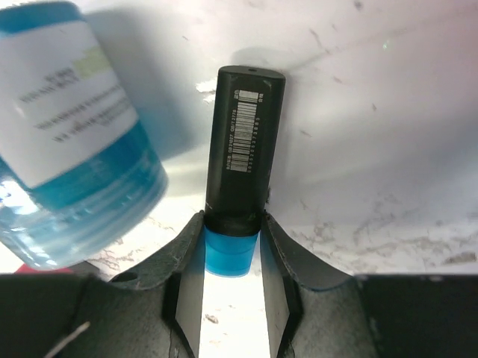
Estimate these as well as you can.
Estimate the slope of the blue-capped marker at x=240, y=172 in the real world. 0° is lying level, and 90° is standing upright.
7 degrees
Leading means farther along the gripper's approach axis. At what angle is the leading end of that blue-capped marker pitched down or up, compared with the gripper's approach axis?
up by 70 degrees
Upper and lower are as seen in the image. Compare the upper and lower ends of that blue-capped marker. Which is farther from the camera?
the lower end
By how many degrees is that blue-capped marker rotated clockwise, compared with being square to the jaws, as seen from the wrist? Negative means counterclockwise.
8
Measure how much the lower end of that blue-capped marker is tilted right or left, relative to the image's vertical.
left by 8 degrees
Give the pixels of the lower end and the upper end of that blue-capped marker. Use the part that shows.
x=225, y=276 and x=254, y=67
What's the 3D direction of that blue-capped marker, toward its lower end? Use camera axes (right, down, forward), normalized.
x=-0.12, y=0.87, z=0.48
